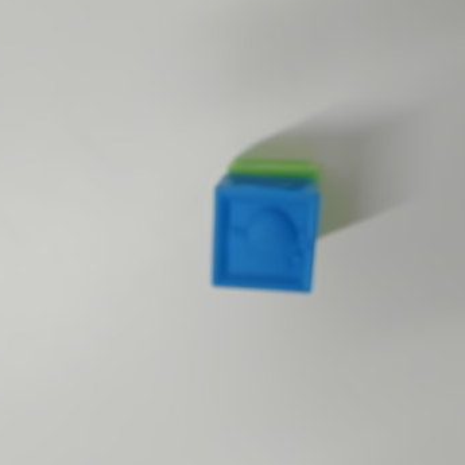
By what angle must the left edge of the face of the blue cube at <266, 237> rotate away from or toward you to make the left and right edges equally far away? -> turn it toward me by 2°
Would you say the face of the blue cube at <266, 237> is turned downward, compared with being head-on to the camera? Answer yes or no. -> yes
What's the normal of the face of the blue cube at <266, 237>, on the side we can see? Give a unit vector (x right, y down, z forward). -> x=-0.09, y=0.19, z=-0.98
